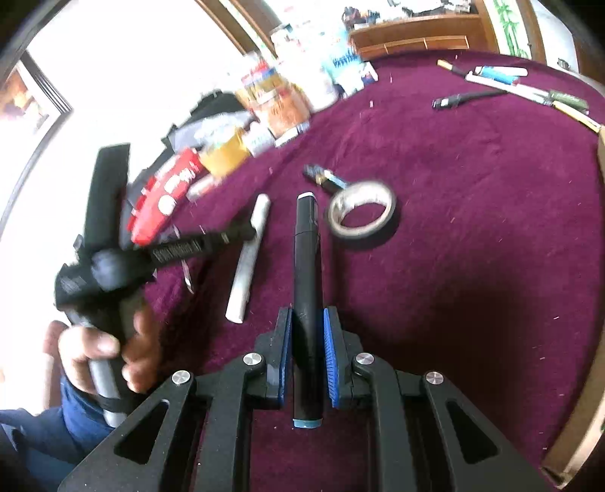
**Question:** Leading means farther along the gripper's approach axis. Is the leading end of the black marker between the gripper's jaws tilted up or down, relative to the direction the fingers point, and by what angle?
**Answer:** Up by 44°

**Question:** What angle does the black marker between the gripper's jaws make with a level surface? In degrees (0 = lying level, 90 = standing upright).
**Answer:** 4°

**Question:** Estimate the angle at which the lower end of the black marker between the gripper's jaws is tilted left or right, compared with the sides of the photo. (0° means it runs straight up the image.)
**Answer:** 0°

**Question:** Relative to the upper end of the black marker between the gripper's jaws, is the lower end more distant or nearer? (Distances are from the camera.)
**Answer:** Nearer

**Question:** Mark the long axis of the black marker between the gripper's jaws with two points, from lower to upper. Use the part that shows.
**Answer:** (308, 428) and (307, 192)

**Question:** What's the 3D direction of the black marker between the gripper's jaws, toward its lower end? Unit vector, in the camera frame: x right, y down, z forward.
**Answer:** (0.00, 0.83, -0.56)

